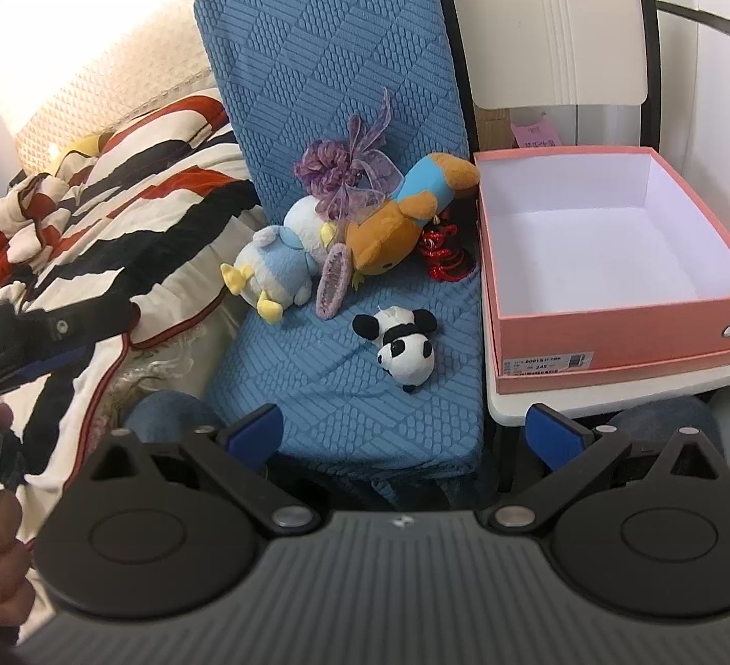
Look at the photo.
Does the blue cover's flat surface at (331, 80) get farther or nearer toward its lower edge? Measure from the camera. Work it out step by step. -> Normal (right, down, forward): [-0.25, 0.72, -0.65]
Result: Farther
